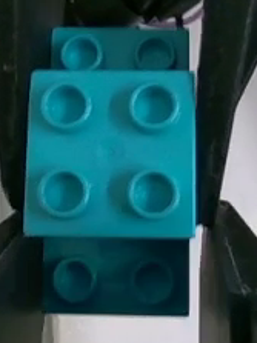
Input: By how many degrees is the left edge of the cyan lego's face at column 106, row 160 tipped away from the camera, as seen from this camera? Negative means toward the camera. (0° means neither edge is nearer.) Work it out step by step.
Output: Normal (right, down, forward): x=-0.08, y=-0.12, z=-0.99
Result: 7
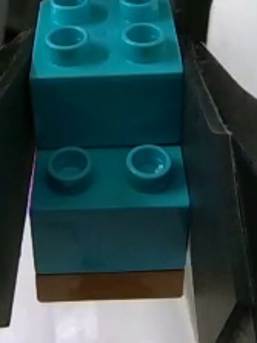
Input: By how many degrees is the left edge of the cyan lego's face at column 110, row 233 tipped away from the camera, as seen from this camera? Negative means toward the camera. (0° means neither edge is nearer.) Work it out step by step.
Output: Normal (right, down, forward): x=0.03, y=0.73, z=-0.69
Result: -1
